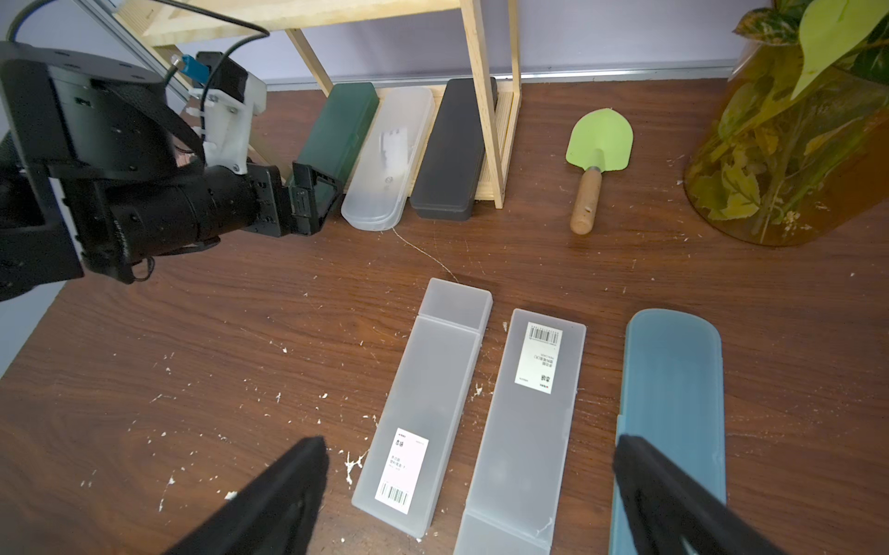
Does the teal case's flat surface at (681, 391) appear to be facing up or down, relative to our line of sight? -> up
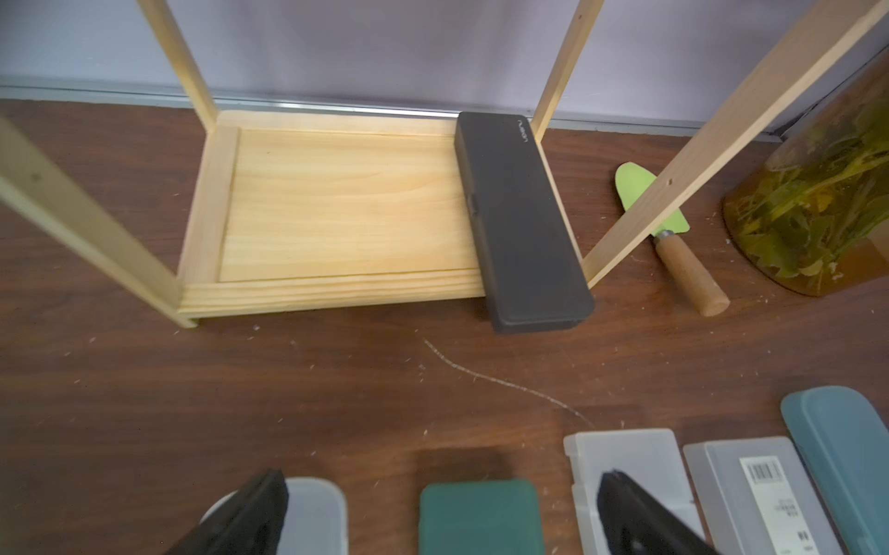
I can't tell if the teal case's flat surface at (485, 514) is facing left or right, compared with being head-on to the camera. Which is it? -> right
